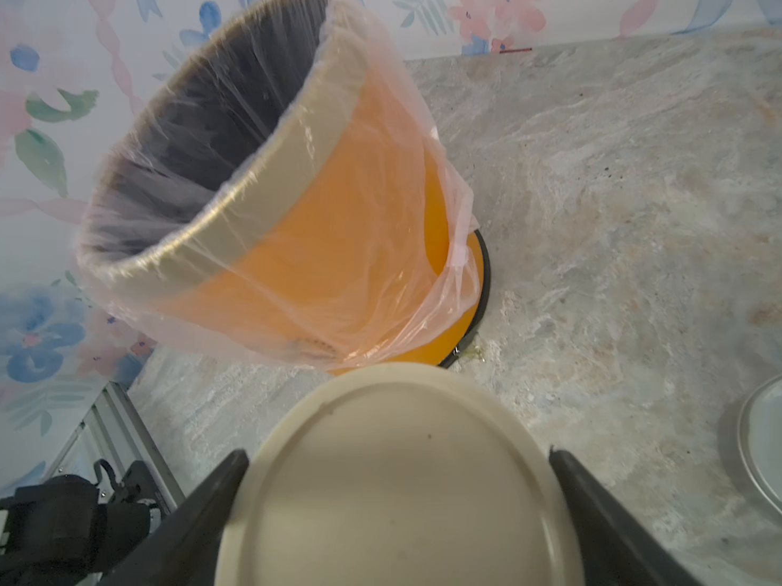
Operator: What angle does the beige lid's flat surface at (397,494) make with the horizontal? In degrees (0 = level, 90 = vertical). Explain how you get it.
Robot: Normal (right, down, forward): [-0.11, -0.35, -0.93]
Up: [-0.49, -0.41, -0.77]
Result: 24 deg
